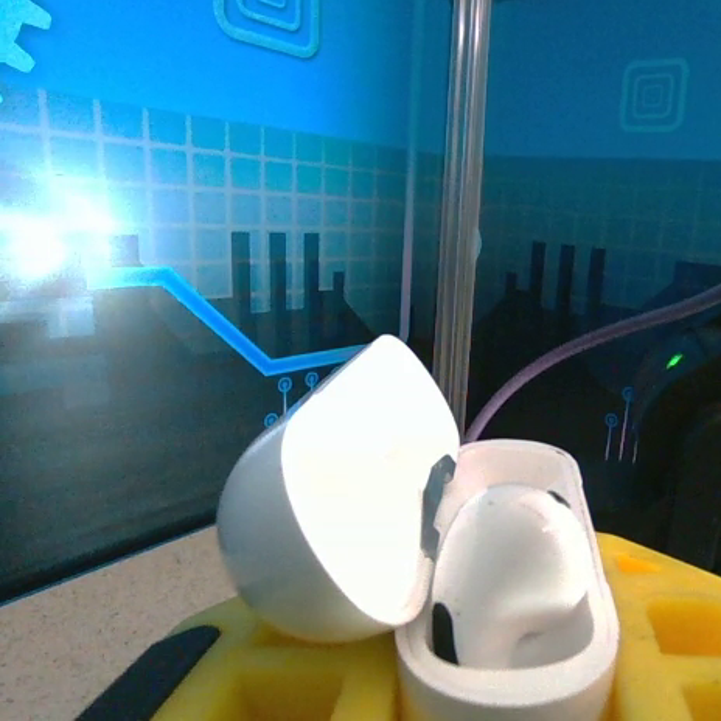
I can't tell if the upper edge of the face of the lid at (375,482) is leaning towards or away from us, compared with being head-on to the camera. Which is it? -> away from us
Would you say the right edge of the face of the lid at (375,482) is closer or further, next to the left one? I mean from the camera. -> further
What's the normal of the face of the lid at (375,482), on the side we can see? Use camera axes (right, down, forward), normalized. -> x=0.73, y=-0.47, z=-0.50
